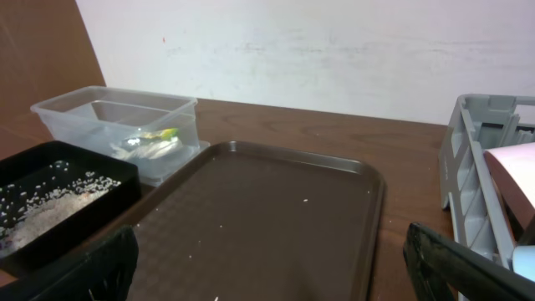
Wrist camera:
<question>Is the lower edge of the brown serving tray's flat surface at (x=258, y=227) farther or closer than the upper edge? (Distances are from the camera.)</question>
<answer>closer</answer>
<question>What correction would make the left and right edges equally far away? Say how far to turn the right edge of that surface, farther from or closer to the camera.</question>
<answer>turn it farther from the camera by 8°</answer>
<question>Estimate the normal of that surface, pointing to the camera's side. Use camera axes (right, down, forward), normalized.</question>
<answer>[-0.08, -0.86, -0.50]</answer>
